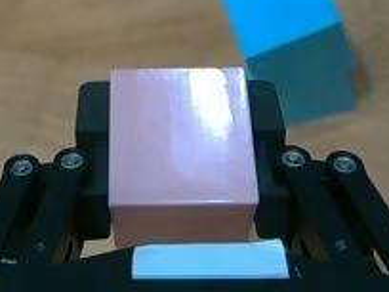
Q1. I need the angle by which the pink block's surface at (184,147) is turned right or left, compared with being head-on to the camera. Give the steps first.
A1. Normal (right, down, forward): [0.05, -0.41, -0.91]
Result: 2° right

